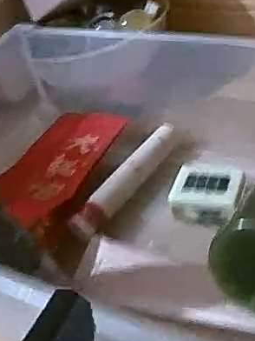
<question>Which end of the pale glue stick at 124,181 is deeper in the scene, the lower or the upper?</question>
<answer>upper</answer>
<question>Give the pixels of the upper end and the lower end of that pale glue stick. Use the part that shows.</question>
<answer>174,128 and 75,234</answer>
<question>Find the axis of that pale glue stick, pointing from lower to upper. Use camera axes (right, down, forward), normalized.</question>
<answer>[0.59, -0.61, 0.54]</answer>
